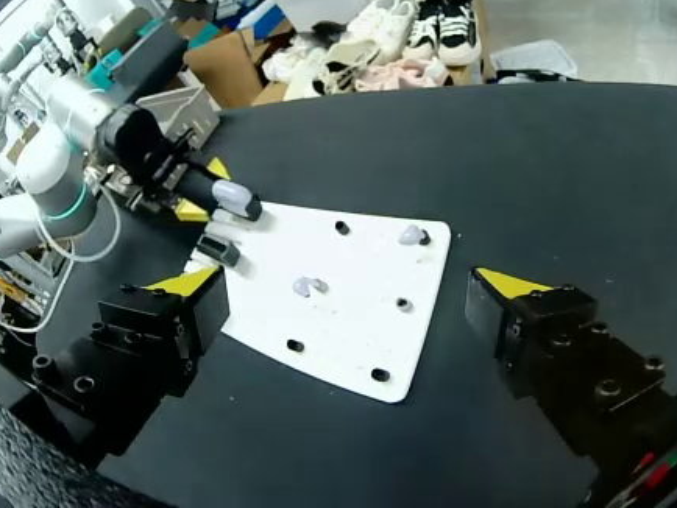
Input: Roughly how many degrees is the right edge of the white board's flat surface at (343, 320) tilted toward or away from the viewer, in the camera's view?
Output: toward the viewer by 24°
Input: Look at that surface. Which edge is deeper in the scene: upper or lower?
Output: the upper edge
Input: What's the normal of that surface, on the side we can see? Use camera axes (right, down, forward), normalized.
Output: (-0.41, -0.40, -0.82)
